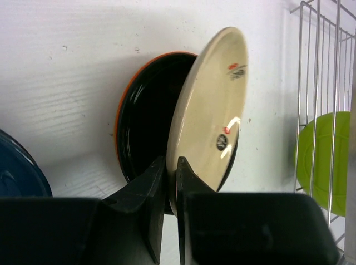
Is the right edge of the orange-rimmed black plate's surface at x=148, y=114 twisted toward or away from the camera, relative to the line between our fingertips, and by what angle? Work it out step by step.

Normal (right, down, forward): x=0.59, y=0.05, z=-0.80
Line between the fingertips: x=1.00, y=-0.01, z=-0.01
Result: 37° away from the camera.

